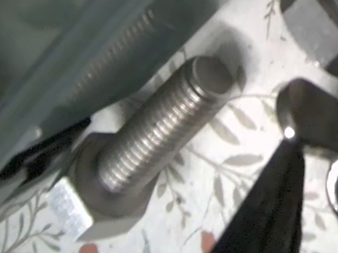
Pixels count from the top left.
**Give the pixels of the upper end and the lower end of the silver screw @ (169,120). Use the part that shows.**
(221,63) and (106,190)

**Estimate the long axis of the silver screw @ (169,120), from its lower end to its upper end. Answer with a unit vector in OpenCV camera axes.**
[0.54, -0.58, -0.61]

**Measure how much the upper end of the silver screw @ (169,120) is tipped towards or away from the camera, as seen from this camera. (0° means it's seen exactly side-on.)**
Towards by 38°

